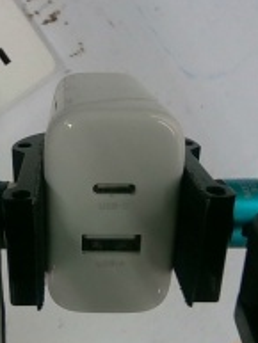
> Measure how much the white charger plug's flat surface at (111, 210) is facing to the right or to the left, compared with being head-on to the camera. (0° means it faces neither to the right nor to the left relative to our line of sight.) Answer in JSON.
{"direction": "right", "degrees": 8}
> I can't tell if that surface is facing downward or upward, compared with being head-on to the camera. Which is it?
down
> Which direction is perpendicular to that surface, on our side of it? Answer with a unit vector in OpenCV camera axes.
x=0.18, y=0.36, z=-0.91
